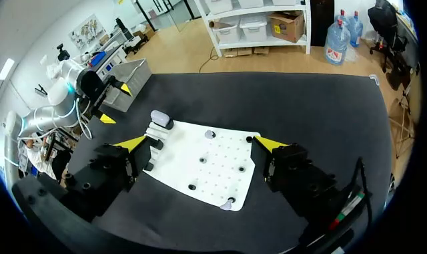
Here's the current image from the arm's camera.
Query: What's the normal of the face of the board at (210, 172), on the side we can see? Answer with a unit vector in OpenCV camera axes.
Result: [-0.31, -0.46, -0.83]
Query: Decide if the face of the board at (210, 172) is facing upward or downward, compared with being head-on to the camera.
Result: up
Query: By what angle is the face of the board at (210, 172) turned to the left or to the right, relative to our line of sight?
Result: 19 deg left
